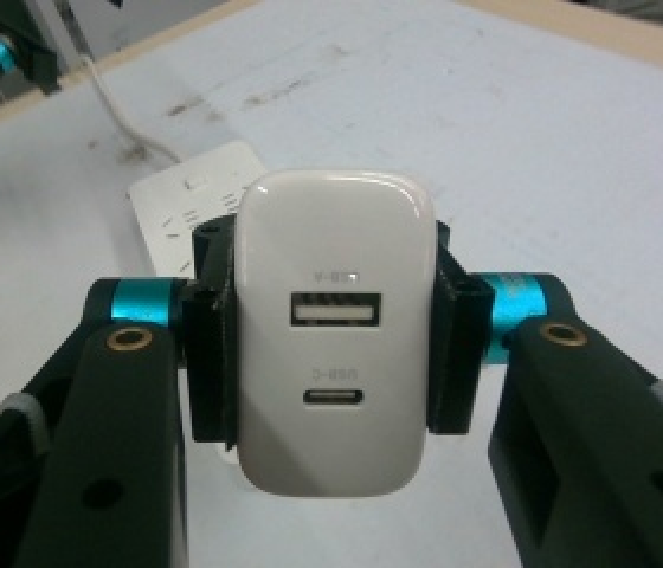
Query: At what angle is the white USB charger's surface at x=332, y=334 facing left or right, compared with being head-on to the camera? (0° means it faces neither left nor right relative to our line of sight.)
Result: 4° right.
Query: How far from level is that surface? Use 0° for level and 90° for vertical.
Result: 48°.
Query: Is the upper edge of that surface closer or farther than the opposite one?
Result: Closer.
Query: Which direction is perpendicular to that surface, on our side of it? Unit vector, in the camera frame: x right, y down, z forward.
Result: x=0.07, y=0.13, z=-0.99
